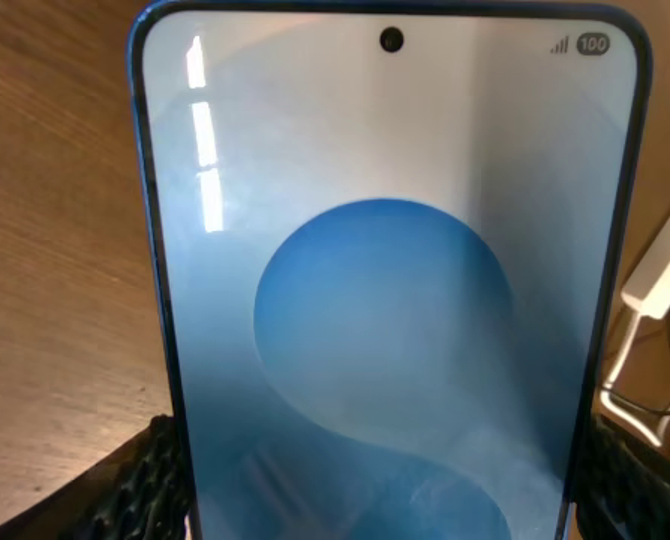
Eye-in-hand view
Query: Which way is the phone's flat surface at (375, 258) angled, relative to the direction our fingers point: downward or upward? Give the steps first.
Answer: Normal (right, down, forward): [-0.09, 0.30, -0.95]
Fingers: [0.10, -0.44, 0.89]
Result: Upward.
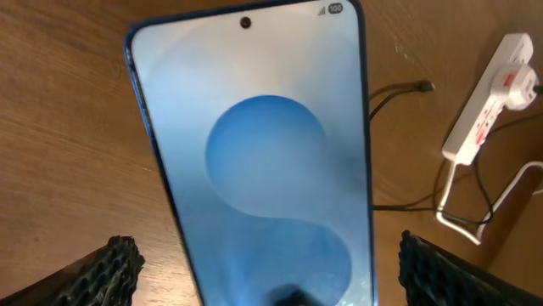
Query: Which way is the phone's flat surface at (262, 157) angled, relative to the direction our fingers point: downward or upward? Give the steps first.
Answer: Normal (right, down, forward): [0.13, 0.29, -0.95]
Fingers: [0.00, -0.44, 0.90]
Result: Upward.
